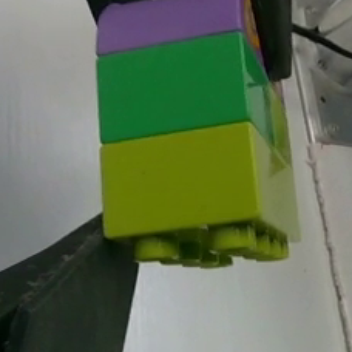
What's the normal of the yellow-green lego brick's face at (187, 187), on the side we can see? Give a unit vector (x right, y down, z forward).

[-0.34, -0.21, -0.92]

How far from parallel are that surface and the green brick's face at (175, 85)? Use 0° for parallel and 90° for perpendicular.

2 deg

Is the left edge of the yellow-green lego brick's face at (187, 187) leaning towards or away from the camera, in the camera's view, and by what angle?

Away from the camera by 19 deg

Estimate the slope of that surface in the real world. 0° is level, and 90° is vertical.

47 deg

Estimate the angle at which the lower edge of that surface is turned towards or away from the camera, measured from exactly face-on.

Towards the camera by 12 deg

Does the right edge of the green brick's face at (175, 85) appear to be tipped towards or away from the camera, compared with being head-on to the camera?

Towards the camera

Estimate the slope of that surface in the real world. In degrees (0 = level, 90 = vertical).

46 deg

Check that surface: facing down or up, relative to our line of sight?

Up

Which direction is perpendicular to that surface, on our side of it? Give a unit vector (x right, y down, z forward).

[-0.33, -0.24, -0.91]

